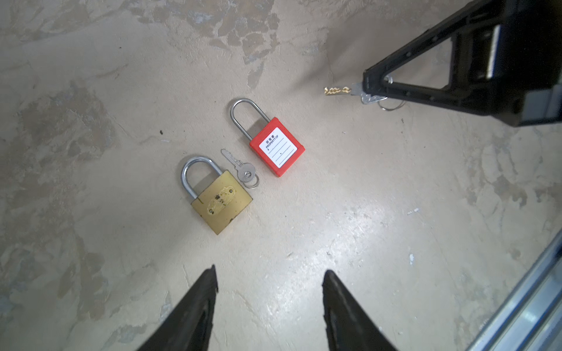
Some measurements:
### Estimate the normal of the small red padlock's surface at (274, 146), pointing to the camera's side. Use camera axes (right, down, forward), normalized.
(0.13, -0.06, -0.99)

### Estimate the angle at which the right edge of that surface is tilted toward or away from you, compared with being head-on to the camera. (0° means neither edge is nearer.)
6 degrees away

